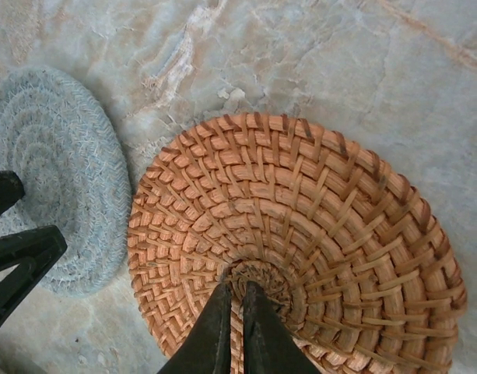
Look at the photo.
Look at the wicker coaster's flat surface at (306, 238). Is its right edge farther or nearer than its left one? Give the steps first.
Normal (right, down, forward): [-0.46, 0.13, -0.88]
Result: Nearer.
